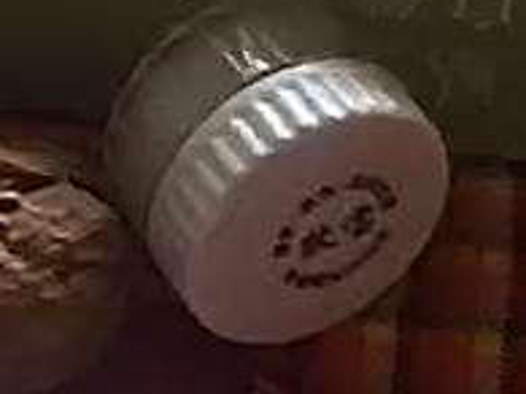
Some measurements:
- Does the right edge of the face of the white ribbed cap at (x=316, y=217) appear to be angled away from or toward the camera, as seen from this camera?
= away from the camera
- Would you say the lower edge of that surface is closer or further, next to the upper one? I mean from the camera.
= further
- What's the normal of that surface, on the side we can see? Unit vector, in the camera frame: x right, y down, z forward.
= [0.47, 0.61, -0.64]
